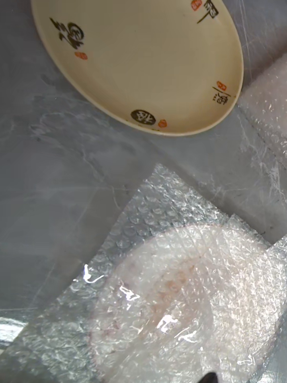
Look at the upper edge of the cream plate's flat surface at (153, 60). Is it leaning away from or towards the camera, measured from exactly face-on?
away from the camera
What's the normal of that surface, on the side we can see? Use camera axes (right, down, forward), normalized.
[0.06, -0.07, -1.00]
